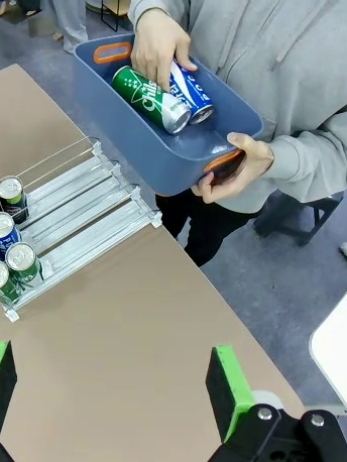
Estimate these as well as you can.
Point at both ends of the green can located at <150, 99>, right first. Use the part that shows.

<185, 125> and <114, 75>

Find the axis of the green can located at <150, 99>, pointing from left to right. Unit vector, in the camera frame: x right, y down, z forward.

x=0.72, y=0.66, z=-0.20

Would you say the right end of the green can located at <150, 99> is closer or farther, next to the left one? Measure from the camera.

closer

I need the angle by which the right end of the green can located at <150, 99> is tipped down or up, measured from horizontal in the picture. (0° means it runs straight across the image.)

down by 35°

